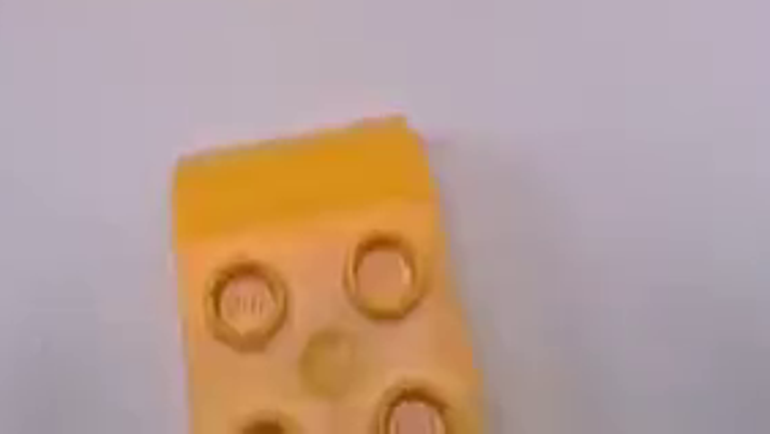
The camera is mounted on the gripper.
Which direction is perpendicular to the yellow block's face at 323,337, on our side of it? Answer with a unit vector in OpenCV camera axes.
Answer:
(-0.01, -0.24, -0.97)
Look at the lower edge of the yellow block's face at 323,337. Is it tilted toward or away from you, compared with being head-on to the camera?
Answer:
toward
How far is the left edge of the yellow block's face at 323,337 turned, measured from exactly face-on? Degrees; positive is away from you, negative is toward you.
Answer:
4
